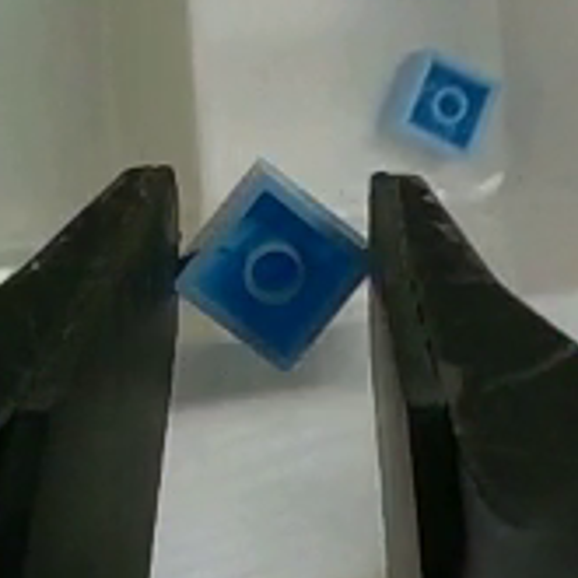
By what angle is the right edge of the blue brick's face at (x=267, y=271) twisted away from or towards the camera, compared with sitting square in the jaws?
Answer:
7° away
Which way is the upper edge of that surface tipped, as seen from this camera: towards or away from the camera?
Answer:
Towards
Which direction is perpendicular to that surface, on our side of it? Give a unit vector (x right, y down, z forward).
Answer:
x=0.08, y=0.22, z=-0.97
